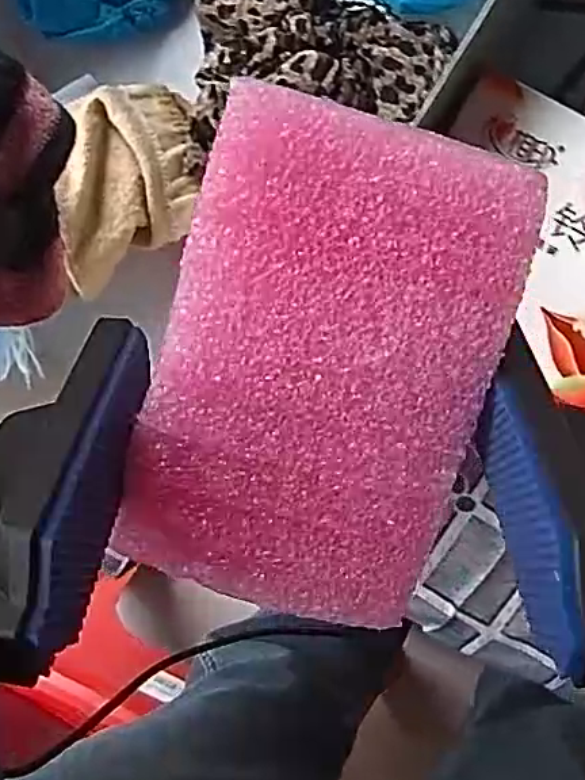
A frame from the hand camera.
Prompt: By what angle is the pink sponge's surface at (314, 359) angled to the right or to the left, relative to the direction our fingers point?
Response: To the left by 3°

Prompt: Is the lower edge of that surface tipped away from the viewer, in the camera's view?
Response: Yes

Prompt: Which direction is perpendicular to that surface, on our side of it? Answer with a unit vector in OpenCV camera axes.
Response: x=-0.06, y=0.22, z=-0.97

